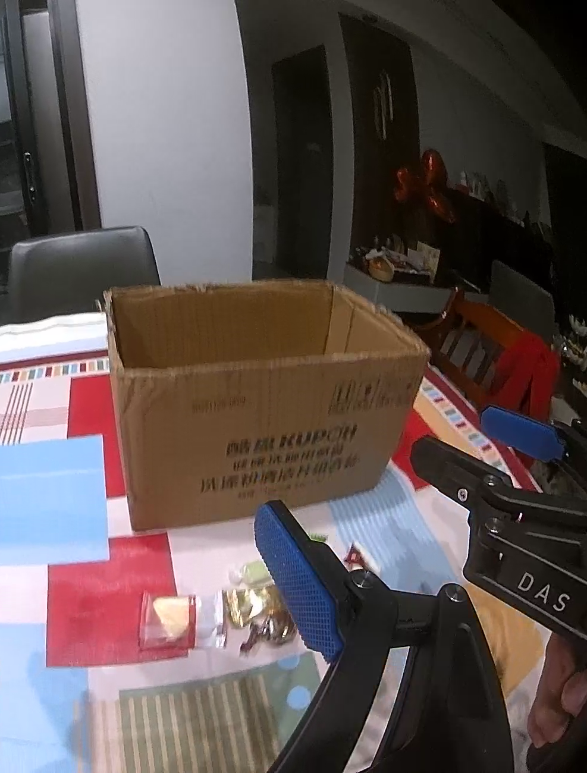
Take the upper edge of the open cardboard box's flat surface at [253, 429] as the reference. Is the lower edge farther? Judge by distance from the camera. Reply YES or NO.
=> YES
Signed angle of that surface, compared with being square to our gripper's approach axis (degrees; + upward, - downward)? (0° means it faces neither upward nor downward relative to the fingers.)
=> -21
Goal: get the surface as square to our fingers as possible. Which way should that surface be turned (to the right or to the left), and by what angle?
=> Turn it 2° to the left.
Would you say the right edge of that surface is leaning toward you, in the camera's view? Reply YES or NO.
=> NO
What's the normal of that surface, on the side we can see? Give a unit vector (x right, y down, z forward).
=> x=0.40, y=0.56, z=-0.72
